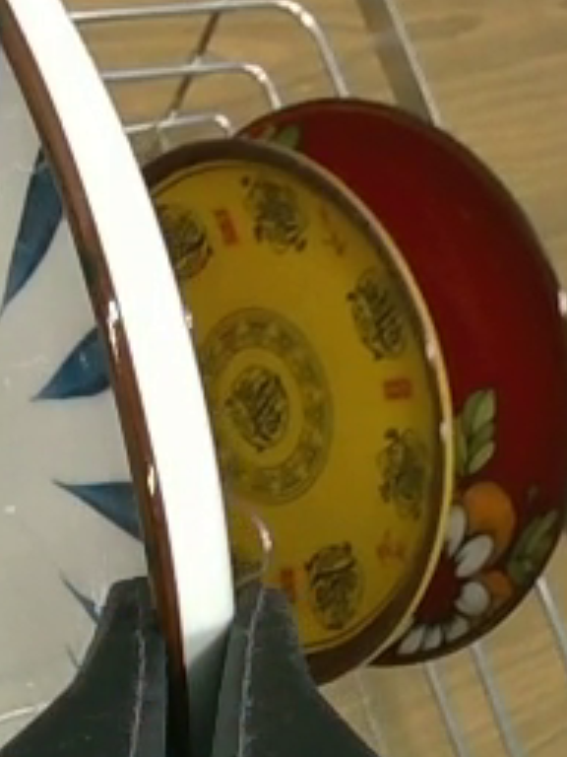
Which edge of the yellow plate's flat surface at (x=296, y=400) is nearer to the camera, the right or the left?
The right edge.

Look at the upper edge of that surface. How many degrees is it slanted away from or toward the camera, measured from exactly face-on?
Toward the camera by 11 degrees.

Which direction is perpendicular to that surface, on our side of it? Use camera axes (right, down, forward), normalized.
[-0.66, 0.13, -0.74]

